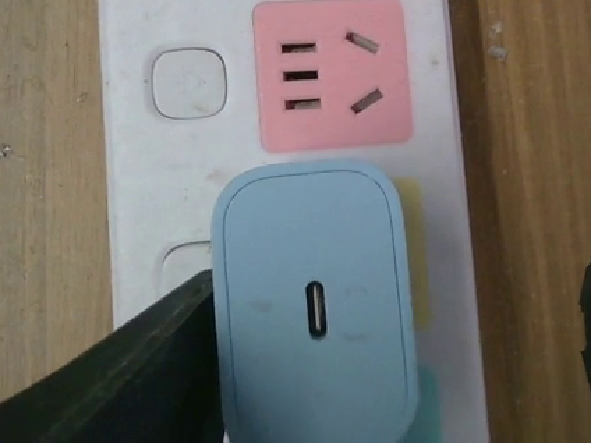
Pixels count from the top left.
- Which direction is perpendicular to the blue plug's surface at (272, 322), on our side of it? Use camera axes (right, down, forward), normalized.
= x=-0.03, y=0.09, z=-1.00
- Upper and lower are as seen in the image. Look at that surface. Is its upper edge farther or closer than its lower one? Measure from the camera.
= closer
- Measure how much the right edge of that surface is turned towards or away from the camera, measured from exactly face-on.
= towards by 4 degrees
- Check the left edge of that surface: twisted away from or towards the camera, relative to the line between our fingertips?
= towards
